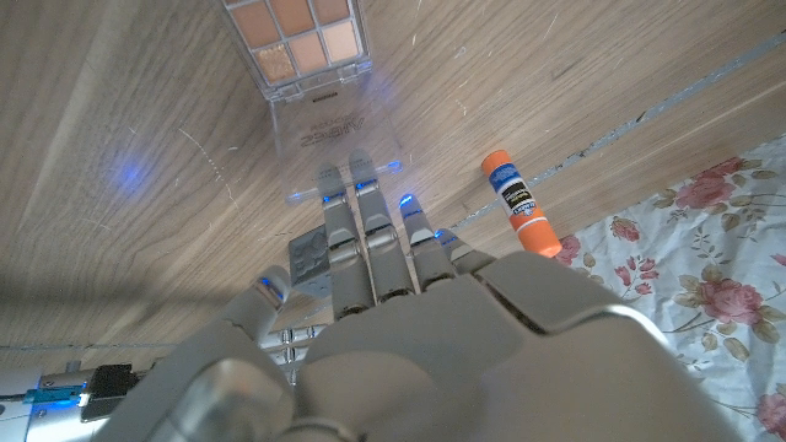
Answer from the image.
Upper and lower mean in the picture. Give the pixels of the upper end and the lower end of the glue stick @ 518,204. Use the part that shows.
490,153 and 548,258
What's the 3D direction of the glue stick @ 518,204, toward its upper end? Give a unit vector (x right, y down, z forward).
(-0.26, -0.82, 0.50)
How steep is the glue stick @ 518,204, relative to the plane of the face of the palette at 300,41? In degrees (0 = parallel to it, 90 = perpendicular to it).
88°
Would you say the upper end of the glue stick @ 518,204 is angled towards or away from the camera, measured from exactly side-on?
Away
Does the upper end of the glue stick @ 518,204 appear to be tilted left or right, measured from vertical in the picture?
Left
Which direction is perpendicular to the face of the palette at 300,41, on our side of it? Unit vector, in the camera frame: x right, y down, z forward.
(0.25, 0.81, -0.53)
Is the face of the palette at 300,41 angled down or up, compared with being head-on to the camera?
Down
